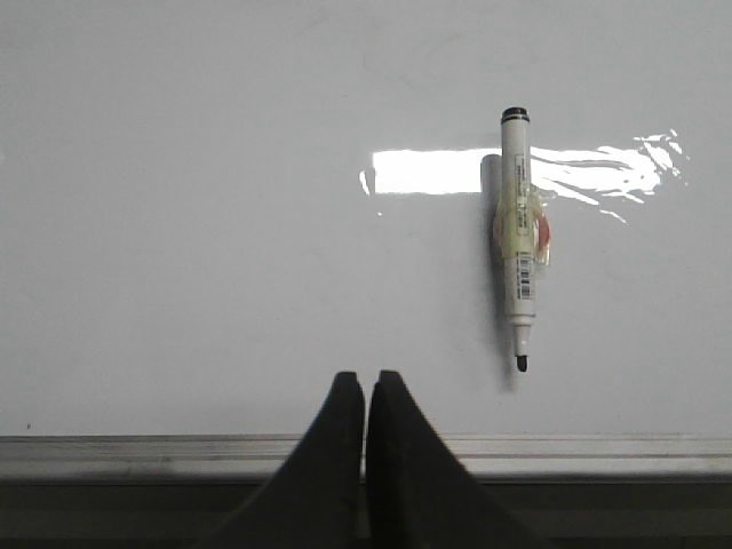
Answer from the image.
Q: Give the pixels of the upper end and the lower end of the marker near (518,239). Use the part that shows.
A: (514,107) and (522,371)
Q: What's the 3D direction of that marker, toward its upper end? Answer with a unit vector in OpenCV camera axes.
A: [0.03, -0.98, 0.19]
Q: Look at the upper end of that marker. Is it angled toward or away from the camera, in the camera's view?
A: away from the camera
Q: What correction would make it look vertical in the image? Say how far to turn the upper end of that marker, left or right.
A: turn it right by 2°
